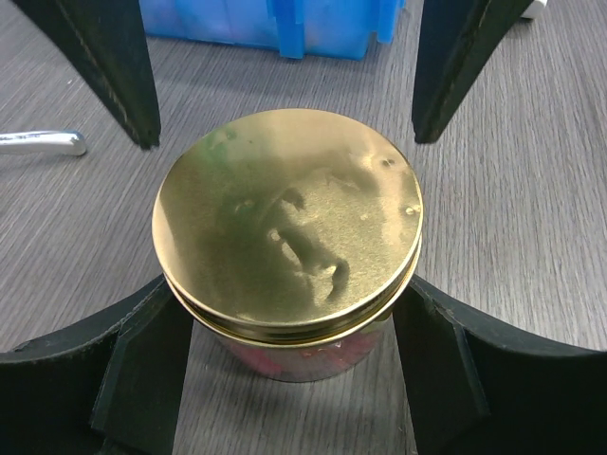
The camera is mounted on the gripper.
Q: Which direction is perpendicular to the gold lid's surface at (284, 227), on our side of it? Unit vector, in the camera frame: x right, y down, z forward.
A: [-0.07, -0.54, -0.84]
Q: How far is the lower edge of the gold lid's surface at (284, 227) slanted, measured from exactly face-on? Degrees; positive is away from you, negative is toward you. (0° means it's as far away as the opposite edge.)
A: -33
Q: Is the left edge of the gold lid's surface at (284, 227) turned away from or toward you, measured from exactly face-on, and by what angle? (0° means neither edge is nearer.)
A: away from me by 8 degrees
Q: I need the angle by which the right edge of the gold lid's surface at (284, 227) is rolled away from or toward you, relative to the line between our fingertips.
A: toward me by 5 degrees
